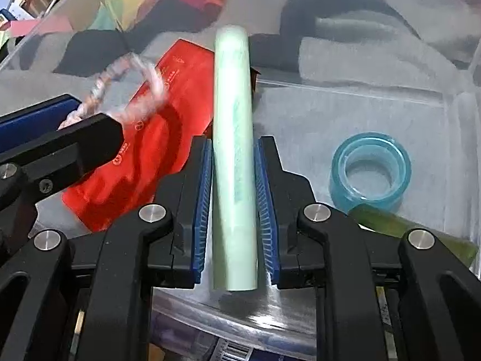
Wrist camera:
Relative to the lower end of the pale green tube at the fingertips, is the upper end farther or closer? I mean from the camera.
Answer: farther
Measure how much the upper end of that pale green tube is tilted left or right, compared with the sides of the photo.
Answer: 2 degrees left
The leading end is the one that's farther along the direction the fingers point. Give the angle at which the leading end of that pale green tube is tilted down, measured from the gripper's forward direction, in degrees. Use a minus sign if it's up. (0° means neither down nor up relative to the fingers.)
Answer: -43
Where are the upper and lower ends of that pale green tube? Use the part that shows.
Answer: (230,26) and (237,291)
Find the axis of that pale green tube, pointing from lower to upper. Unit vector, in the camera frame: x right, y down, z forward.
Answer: [-0.03, -0.98, 0.22]
